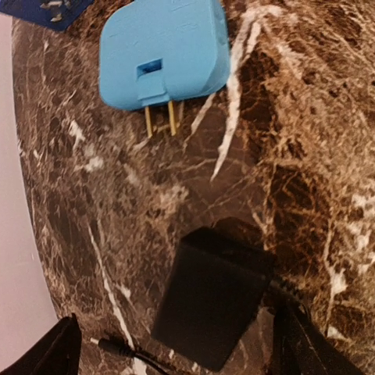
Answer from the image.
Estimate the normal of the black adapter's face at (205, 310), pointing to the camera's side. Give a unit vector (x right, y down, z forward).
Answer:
x=-0.48, y=0.09, z=-0.87
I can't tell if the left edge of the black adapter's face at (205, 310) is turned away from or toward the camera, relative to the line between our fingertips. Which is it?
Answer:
away from the camera
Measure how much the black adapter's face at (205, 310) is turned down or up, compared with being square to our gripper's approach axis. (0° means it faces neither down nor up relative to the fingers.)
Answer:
up by 18°
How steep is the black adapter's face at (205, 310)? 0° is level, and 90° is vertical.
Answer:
3°
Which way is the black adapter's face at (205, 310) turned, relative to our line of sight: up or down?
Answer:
down
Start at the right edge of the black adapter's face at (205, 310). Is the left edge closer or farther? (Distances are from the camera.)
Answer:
farther
